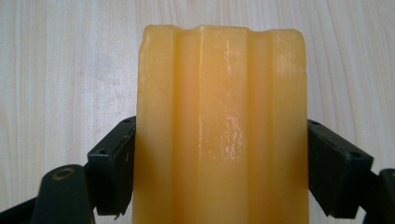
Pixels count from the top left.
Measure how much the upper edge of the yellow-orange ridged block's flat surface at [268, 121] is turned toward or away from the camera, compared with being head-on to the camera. away by 1°
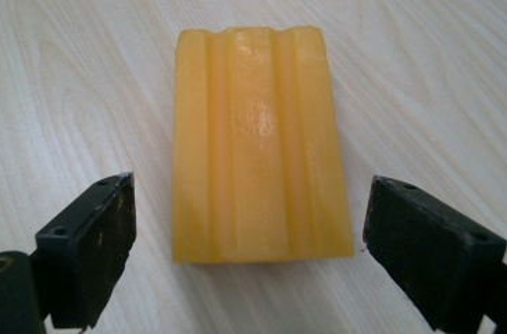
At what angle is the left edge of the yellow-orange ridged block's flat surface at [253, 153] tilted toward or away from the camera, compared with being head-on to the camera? toward by 5°
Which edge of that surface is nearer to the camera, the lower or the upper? lower
